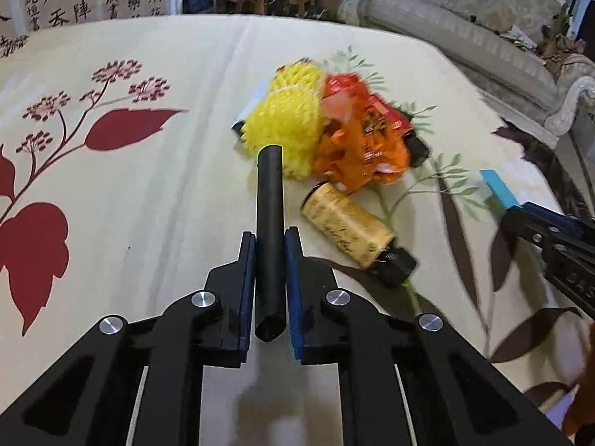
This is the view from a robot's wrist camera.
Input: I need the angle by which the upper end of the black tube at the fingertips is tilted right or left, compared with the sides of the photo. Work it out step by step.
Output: Ends: upper <271, 145>; lower <270, 341>
Result: 0°
